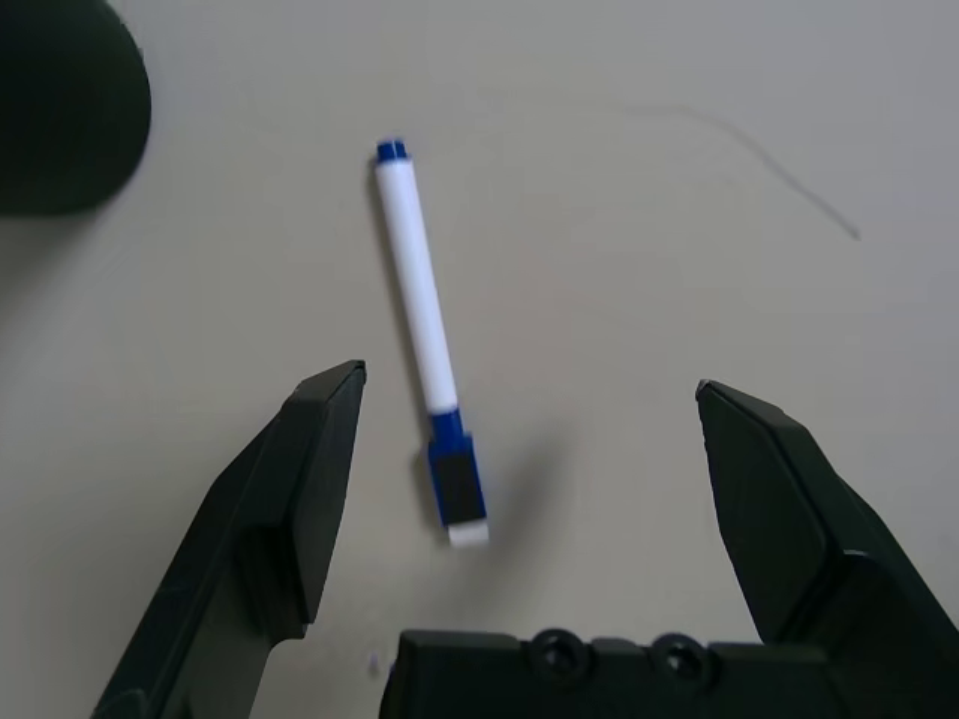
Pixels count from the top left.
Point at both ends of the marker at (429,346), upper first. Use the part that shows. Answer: (388,139) and (470,546)
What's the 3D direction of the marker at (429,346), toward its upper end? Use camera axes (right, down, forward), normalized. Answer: (-0.18, -0.97, -0.13)
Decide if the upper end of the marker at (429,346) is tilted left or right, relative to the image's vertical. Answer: left
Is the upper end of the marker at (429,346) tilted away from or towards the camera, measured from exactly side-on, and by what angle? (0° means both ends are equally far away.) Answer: towards by 6°
